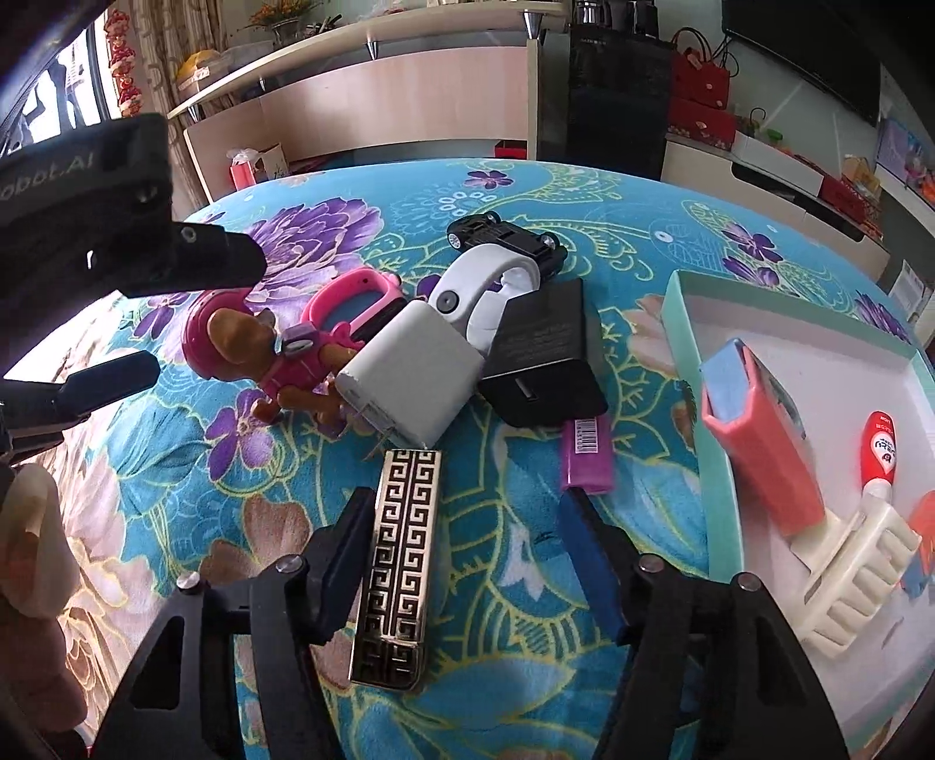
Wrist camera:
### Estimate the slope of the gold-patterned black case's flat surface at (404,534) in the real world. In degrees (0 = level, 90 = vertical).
4 deg.

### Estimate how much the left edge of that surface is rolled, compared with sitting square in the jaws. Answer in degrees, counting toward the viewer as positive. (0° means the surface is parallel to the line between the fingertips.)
-3

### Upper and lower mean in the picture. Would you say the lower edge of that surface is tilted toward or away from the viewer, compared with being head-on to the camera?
Toward.

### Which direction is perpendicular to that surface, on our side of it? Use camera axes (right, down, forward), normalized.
x=-0.05, y=-0.67, z=-0.74

